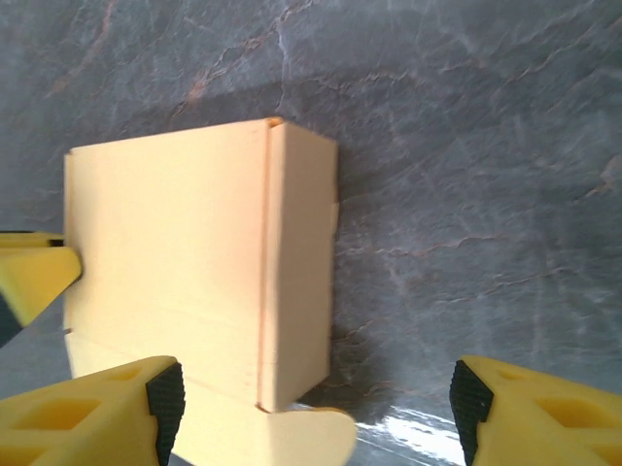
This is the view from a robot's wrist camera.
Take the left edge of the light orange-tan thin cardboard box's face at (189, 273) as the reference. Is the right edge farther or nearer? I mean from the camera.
nearer

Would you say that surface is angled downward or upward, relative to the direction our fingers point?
up

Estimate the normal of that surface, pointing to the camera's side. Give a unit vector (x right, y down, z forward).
x=-0.55, y=0.02, z=-0.84

